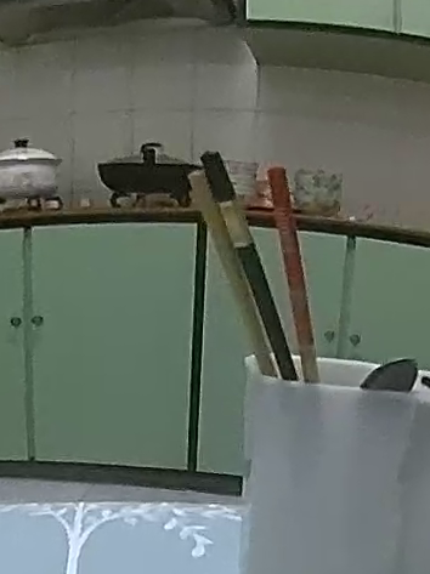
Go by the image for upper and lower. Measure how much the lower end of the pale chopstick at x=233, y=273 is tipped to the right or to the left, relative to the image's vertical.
right by 21 deg
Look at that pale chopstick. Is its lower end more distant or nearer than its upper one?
more distant
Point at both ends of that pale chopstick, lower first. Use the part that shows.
x=270, y=377 and x=193, y=172
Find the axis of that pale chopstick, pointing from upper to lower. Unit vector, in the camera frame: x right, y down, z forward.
x=0.31, y=0.88, z=0.34
